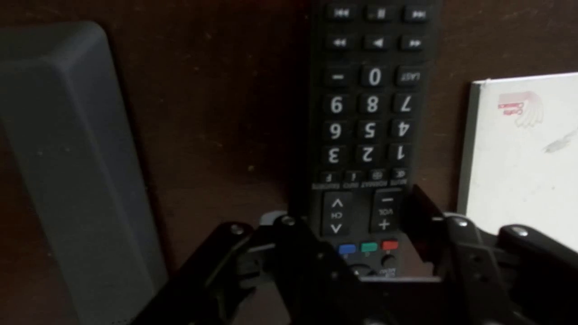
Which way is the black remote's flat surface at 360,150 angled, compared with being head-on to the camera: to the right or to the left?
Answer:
to the right
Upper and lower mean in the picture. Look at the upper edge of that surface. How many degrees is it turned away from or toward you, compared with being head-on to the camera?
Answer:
toward me by 19 degrees
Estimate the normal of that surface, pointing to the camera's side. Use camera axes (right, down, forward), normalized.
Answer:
(0.11, 0.35, -0.93)
